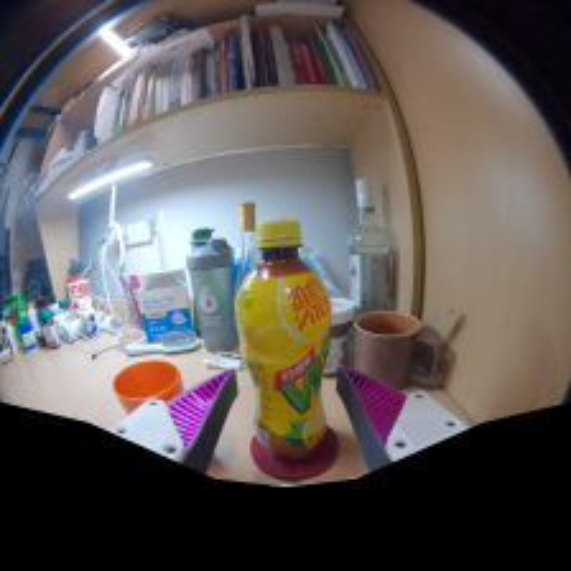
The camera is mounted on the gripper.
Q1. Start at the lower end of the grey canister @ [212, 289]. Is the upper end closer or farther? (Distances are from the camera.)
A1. Closer

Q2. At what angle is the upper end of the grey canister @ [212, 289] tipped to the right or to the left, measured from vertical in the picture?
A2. 7 degrees left

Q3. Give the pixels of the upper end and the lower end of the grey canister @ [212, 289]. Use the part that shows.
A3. [206, 226] and [223, 352]

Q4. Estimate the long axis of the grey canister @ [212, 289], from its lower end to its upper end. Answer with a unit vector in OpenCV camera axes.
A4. (-0.07, -0.98, -0.20)

